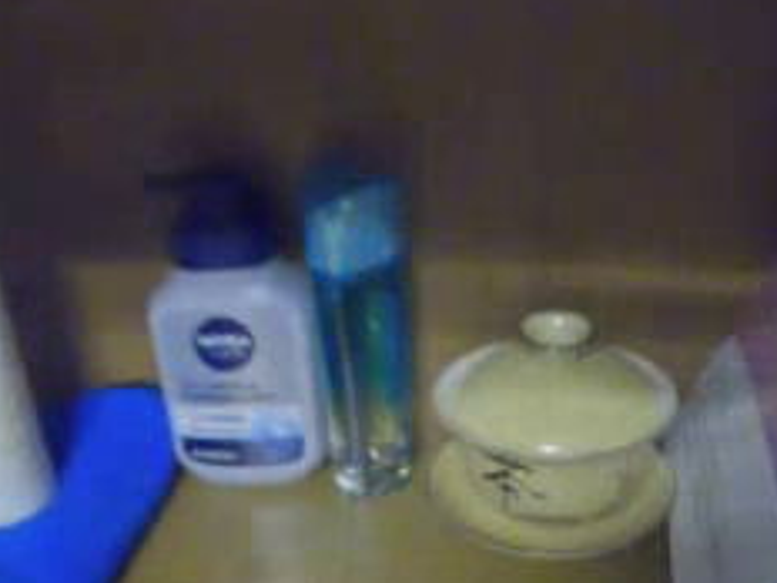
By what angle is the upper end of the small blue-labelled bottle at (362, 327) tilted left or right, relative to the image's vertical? 6 deg left
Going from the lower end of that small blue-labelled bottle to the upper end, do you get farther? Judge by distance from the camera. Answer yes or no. no
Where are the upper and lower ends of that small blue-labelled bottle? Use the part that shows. (344, 161) and (382, 493)
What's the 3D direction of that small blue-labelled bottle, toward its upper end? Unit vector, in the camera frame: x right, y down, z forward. (-0.07, -0.89, -0.45)
